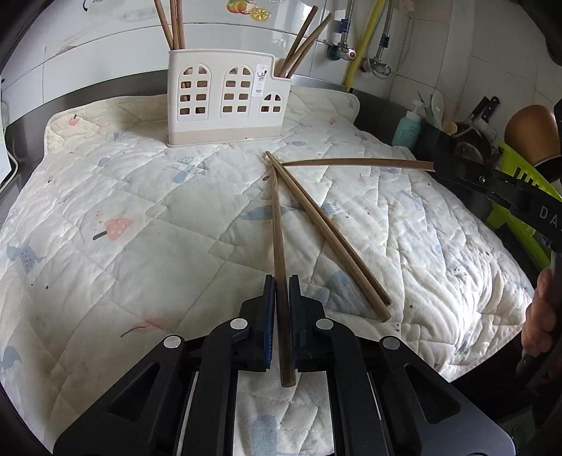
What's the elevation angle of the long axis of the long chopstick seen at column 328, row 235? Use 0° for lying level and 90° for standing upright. 1 degree
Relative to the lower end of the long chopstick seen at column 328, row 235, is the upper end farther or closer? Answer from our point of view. farther
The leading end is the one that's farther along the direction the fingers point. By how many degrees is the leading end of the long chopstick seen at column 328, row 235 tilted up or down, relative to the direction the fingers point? 32 degrees up
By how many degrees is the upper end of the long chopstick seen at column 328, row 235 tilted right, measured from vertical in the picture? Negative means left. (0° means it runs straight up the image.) -36
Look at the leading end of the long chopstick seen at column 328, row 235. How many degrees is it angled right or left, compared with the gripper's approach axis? 26 degrees left
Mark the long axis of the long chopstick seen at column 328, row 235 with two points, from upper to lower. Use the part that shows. column 266, row 152 and column 387, row 320
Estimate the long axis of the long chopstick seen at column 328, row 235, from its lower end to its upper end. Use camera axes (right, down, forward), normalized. (-0.38, -0.68, 0.62)
